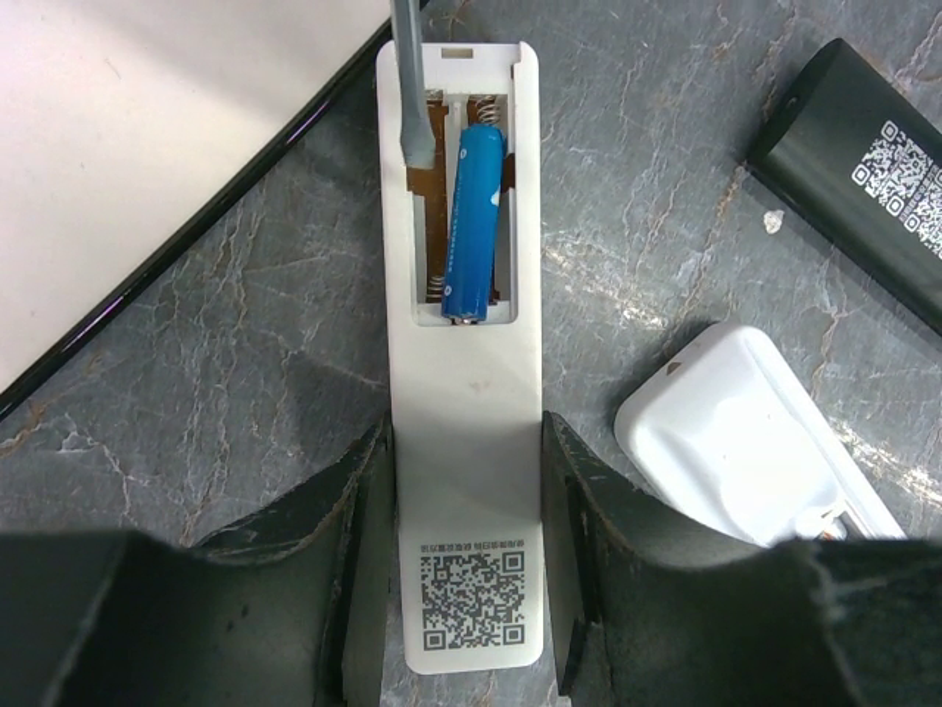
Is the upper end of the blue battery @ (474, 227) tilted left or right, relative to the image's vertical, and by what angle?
5° right
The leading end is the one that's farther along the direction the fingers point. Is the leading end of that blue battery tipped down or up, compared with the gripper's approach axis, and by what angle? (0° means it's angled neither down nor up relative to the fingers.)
43° up
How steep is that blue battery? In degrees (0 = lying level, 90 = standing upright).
3°
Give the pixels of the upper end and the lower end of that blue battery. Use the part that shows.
(482, 124) and (466, 323)
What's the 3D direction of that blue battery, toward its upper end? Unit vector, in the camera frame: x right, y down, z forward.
[0.08, -1.00, -0.05]
